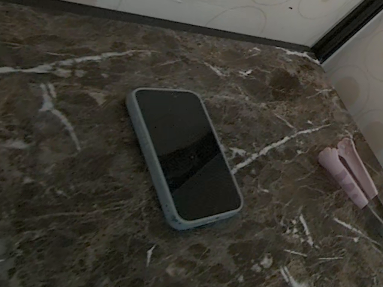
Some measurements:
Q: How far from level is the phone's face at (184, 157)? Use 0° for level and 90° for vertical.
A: 1 degree
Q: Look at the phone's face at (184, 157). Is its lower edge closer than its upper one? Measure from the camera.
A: Yep
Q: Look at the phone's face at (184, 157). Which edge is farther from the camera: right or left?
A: The right edge
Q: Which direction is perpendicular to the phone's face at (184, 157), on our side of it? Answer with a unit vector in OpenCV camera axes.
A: [0.57, -0.56, -0.61]
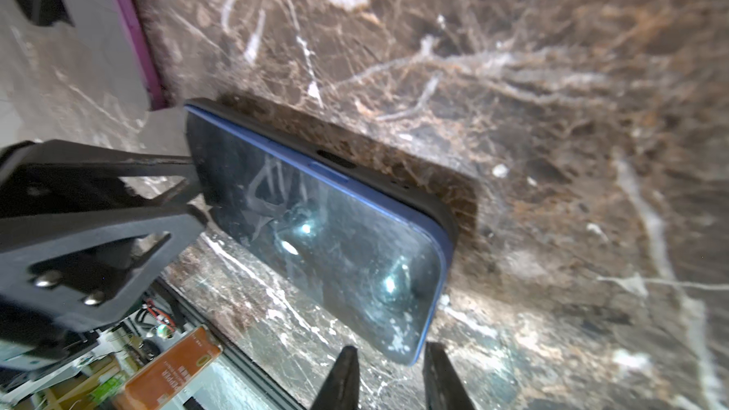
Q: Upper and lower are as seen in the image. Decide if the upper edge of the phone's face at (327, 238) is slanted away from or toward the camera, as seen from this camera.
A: Toward the camera
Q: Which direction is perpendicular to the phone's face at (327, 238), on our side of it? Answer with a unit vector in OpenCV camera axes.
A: [-0.60, 0.40, -0.69]
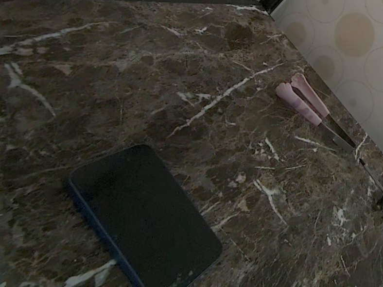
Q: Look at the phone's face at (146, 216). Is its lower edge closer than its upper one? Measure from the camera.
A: Yep
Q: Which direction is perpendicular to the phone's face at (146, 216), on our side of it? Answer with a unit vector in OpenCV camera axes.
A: [0.43, -0.53, -0.73]
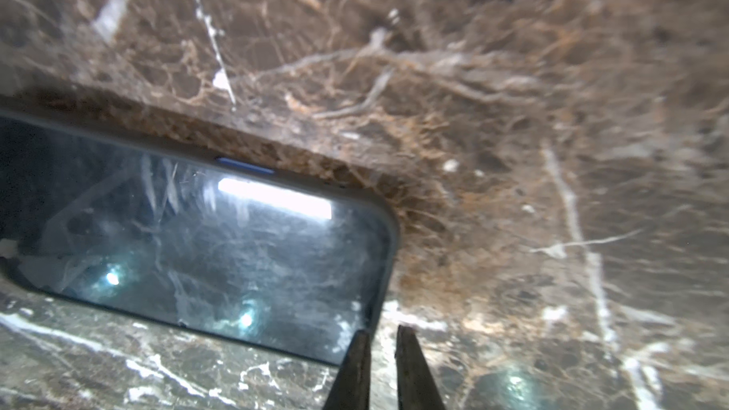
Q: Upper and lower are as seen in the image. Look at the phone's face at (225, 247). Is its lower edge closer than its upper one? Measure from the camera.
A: Nope
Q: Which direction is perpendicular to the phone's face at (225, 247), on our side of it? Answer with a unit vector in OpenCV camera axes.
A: [-0.14, 0.42, -0.89]
